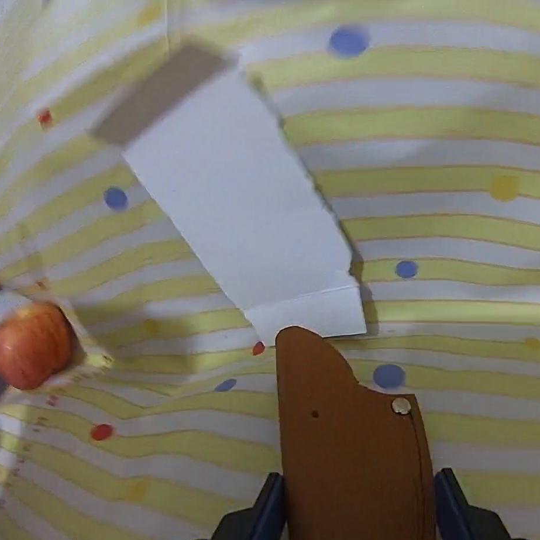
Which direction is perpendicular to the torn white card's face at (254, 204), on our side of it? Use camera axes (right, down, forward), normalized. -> (-0.24, 0.47, -0.85)
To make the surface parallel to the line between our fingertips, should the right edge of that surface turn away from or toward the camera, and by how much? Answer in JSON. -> {"turn": "away", "degrees": 3}
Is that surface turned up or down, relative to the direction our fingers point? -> down
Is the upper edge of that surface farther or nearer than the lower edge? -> nearer
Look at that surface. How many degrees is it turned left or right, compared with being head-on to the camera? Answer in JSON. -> {"direction": "left", "degrees": 18}
